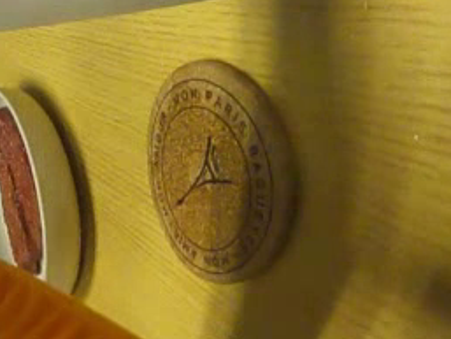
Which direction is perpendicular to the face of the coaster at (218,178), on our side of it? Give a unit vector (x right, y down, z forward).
x=-0.77, y=0.21, z=-0.60
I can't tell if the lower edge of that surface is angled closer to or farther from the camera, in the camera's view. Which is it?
Farther
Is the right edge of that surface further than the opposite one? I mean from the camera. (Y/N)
N
